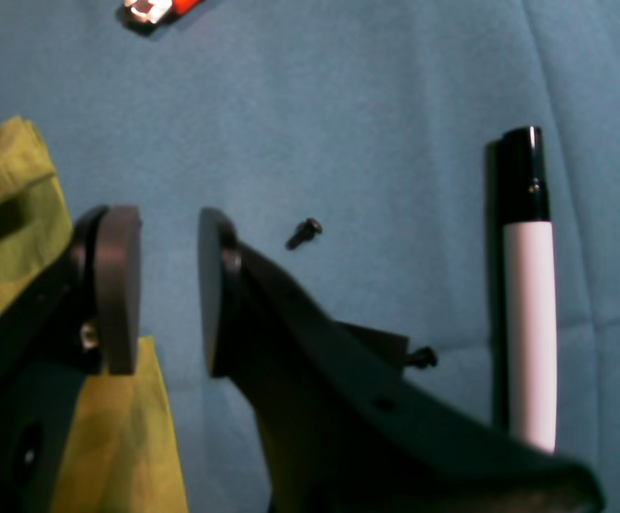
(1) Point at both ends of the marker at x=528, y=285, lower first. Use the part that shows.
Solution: x=534, y=449 and x=520, y=128
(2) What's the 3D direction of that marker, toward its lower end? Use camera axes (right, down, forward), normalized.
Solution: [0.00, 1.00, -0.08]
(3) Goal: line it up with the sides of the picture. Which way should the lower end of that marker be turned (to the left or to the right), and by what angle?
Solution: Turn it 2 degrees to the left.
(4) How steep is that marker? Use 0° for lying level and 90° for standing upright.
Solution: 1 degree.
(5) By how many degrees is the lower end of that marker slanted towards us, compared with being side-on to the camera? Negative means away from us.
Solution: 1
